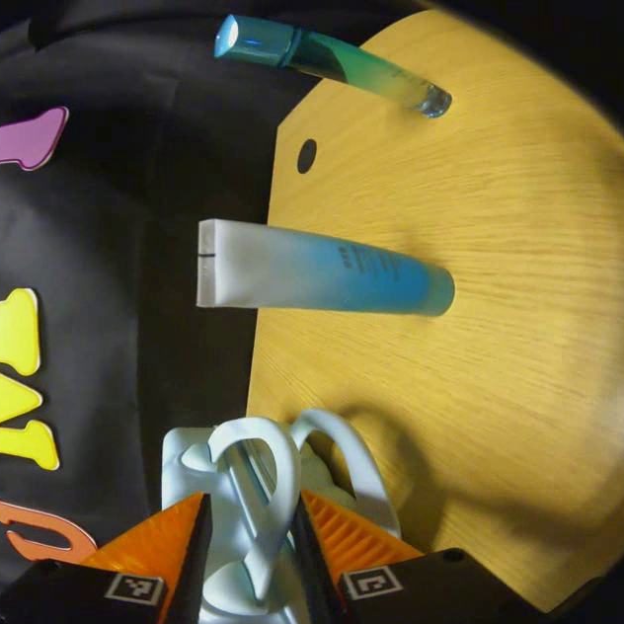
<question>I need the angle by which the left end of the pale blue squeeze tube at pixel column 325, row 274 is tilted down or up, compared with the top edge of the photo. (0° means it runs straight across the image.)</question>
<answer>Up by 7 deg.</answer>
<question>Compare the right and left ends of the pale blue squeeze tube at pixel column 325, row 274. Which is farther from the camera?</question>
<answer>Right.</answer>
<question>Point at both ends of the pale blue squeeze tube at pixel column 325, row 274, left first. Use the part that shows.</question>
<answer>column 195, row 263 and column 453, row 296</answer>
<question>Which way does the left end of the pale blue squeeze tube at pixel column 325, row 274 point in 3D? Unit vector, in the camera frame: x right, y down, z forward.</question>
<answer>x=-0.89, y=-0.06, z=-0.46</answer>
